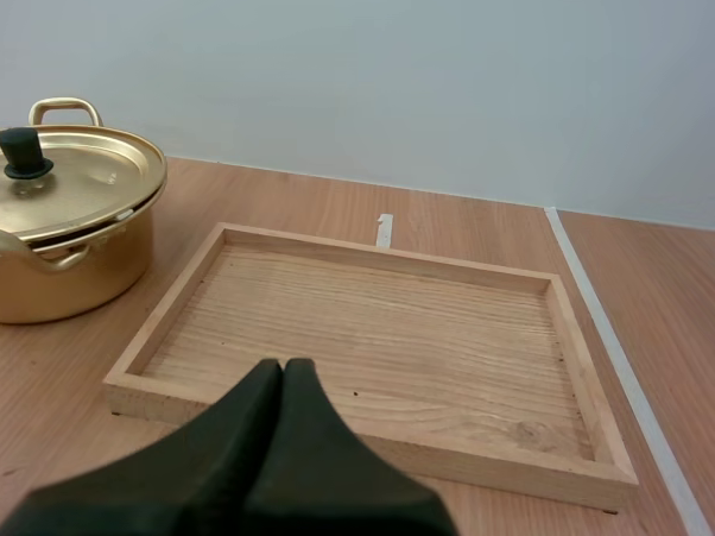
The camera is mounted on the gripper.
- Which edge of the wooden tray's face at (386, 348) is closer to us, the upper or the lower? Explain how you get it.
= Normal (right, down, forward): [0.10, -0.79, -0.61]
Result: Lower
